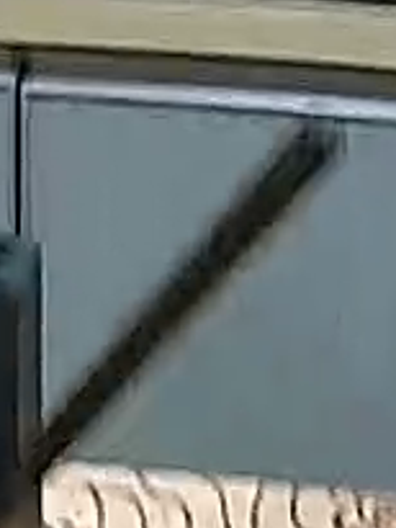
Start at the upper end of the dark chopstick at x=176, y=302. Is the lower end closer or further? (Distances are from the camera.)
Further.
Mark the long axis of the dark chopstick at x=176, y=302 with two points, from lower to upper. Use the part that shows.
x=19, y=479 and x=333, y=127
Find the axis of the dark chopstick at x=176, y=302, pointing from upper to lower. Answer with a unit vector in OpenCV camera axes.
(-0.55, 0.63, 0.55)
